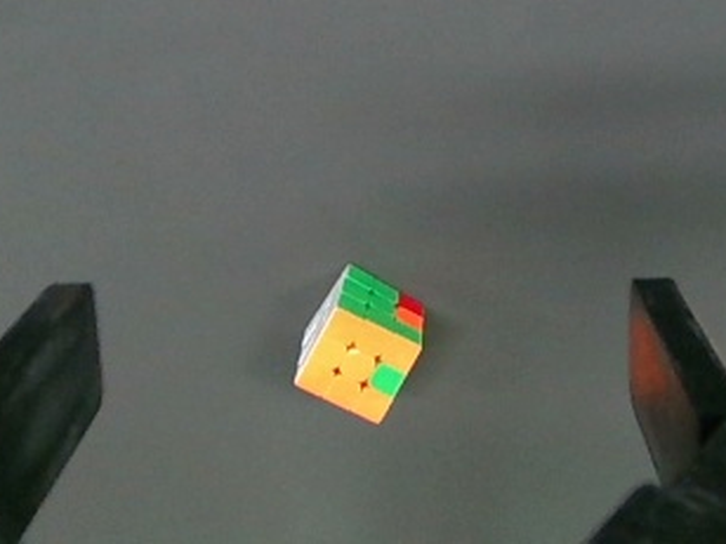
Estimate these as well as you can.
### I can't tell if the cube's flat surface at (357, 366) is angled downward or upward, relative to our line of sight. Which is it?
Down.

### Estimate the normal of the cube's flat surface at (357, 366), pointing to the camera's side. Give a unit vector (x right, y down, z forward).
[-0.05, 0.43, -0.90]

